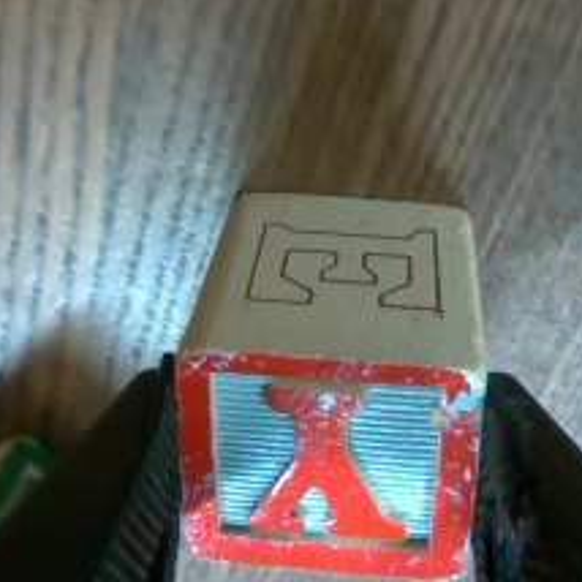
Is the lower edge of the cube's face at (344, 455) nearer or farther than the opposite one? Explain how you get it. Normal (right, down, forward): [-0.11, 0.49, -0.86]
Result: farther
